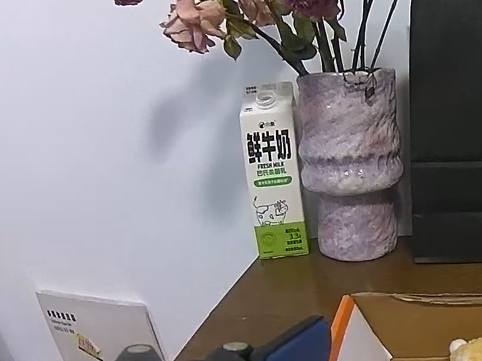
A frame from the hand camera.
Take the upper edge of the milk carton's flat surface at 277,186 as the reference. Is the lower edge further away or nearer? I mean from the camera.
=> Further away
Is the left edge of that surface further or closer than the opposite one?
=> Further
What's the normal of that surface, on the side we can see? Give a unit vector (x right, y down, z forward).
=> [-0.22, 0.22, -0.95]
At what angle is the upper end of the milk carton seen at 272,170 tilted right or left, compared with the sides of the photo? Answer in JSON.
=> {"direction": "left", "degrees": 7}
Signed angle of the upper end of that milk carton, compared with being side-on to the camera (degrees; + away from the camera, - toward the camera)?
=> -10
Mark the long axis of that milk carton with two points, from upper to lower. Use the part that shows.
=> 264,84 and 285,256
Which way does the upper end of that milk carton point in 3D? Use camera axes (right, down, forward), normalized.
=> [-0.15, -0.97, -0.17]
